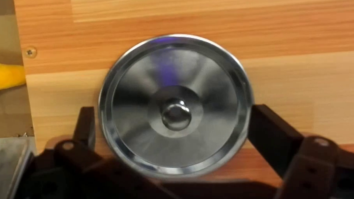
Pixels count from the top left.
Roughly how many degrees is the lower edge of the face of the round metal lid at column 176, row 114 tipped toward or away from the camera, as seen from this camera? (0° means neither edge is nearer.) away by 18 degrees
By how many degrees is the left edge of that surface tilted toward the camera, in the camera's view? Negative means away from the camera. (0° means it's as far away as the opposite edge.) 6
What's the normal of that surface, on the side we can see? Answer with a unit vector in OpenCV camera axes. x=0.10, y=0.27, z=-0.96
